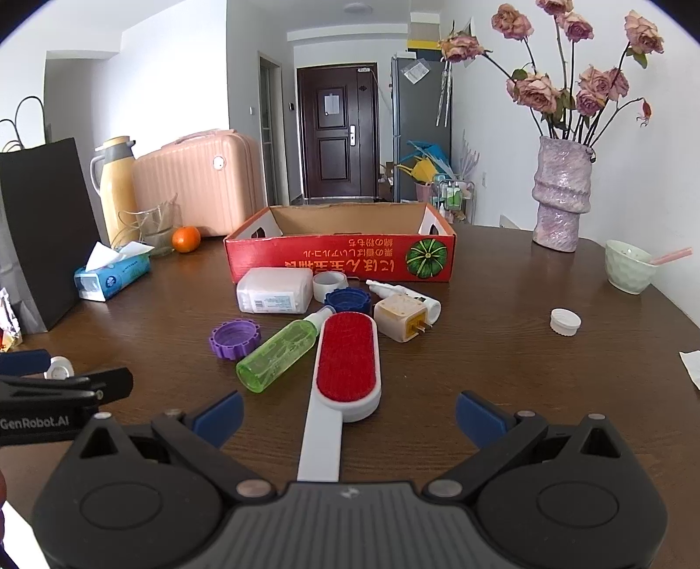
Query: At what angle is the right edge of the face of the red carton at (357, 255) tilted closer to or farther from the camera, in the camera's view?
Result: closer by 2°
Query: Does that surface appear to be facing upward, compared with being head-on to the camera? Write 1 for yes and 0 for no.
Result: 0
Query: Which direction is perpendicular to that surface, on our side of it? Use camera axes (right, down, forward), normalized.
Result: [-0.05, 0.46, -0.88]
